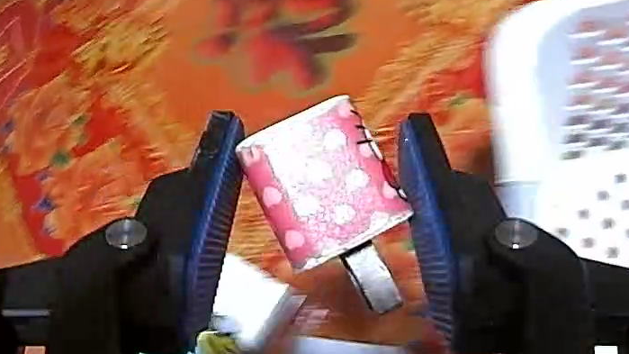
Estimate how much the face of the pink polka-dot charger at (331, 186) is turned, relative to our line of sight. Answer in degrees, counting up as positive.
7
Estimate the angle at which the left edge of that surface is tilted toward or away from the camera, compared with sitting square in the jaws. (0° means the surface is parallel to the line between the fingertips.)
Away by 2°.
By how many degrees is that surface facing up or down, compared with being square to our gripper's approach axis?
Up by 43°.
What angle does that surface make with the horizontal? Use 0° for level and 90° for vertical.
24°.
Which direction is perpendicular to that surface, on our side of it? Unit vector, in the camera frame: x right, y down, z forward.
(-0.03, -0.13, -0.99)
